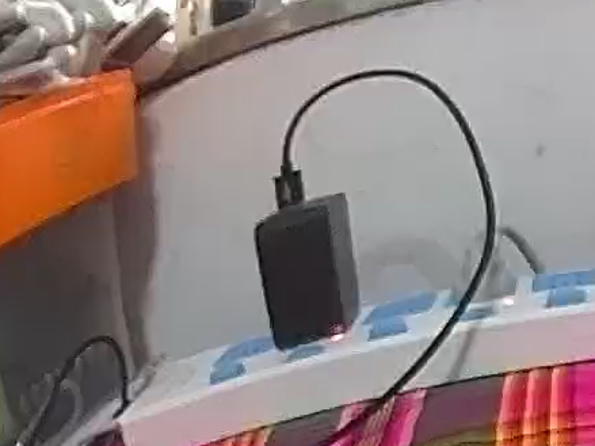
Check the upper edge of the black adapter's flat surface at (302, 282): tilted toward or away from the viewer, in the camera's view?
toward the viewer
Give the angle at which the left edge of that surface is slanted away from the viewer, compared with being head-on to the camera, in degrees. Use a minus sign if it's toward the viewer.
11
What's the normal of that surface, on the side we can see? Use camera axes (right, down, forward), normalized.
(-0.20, 0.18, -0.96)
